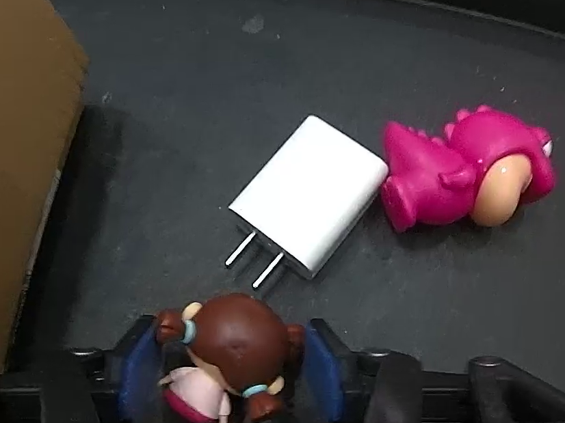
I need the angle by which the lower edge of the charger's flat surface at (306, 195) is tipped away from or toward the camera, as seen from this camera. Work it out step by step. Normal (right, down, forward): [-0.06, -0.35, -0.94]
Result: 22° toward.
